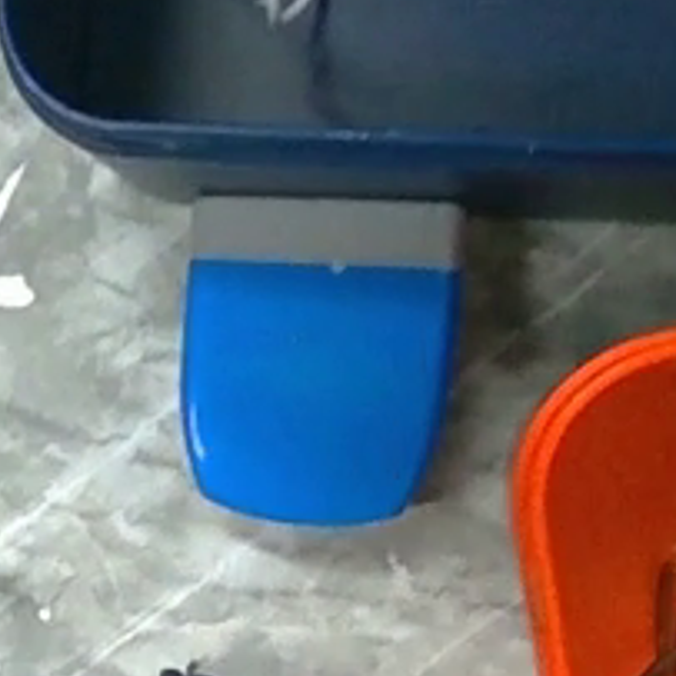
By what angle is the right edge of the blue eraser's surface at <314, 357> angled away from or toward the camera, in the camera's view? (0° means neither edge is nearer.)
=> 7° toward the camera
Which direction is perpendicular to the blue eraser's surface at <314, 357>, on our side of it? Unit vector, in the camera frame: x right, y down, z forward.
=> [-0.10, -0.01, -1.00]
